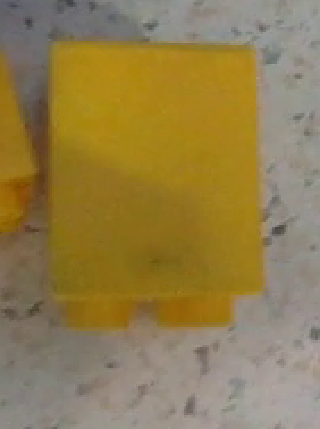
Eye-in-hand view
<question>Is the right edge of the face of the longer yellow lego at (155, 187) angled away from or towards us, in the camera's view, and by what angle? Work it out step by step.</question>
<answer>Normal (right, down, forward): x=0.18, y=-0.11, z=-0.98
Result: away by 10°</answer>
